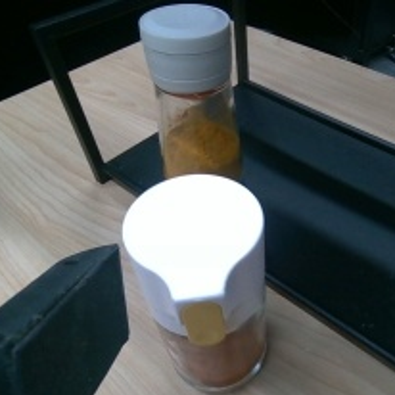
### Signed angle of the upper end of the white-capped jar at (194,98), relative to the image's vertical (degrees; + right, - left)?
-5

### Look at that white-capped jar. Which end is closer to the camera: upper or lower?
The upper end.

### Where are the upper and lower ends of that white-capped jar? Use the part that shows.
(185,4) and (202,183)

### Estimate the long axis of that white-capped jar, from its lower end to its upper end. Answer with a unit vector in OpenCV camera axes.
[-0.08, -0.72, -0.69]

